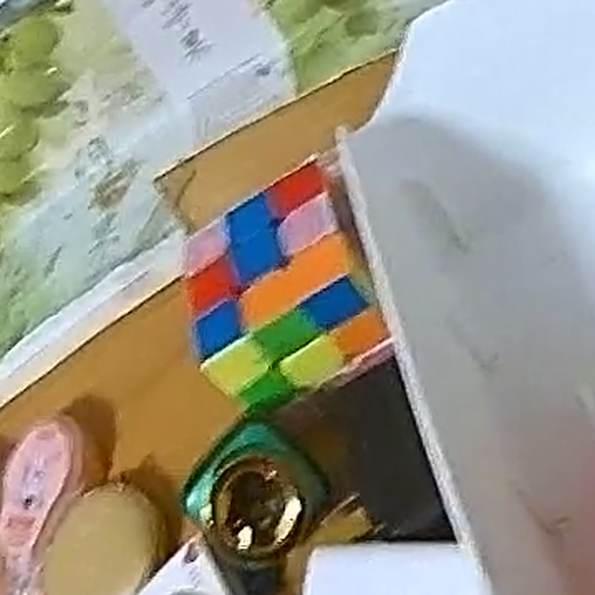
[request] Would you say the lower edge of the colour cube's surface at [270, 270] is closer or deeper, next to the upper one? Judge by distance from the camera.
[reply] Closer.
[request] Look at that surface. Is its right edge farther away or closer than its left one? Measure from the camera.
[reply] Closer.
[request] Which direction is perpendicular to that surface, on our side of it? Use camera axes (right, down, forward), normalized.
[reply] [-0.48, -0.53, -0.70]
